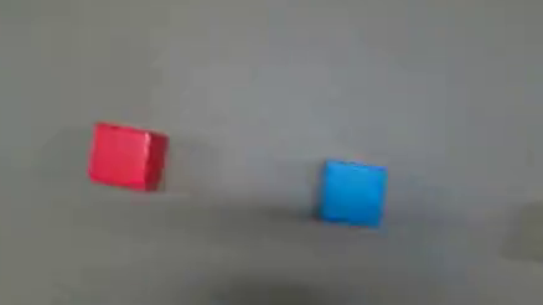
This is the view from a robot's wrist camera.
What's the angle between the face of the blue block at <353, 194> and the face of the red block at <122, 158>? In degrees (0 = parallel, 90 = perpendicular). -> 3 degrees
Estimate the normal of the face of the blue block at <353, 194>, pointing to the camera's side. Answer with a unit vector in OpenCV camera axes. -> x=-0.08, y=-0.08, z=-0.99
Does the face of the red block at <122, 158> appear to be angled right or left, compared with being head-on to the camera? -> left
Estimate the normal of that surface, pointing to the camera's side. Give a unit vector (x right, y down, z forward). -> x=-0.08, y=-0.02, z=-1.00
